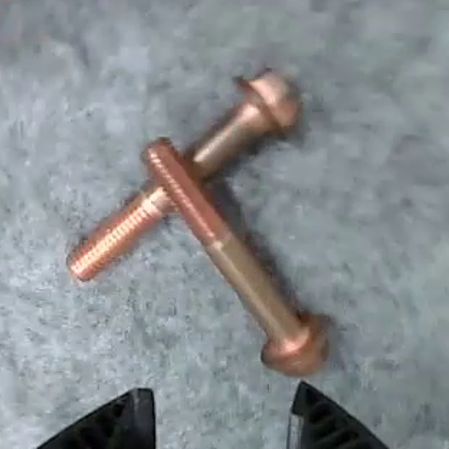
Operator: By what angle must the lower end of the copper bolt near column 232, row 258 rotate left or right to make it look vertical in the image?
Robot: Turn it left by 36°.
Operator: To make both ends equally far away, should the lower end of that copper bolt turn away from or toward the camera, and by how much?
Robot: Turn it toward the camera by 14°.
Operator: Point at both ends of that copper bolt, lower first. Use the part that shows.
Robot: column 314, row 372 and column 150, row 144
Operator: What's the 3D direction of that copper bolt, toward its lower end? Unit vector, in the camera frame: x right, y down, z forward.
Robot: (0.57, 0.80, 0.18)
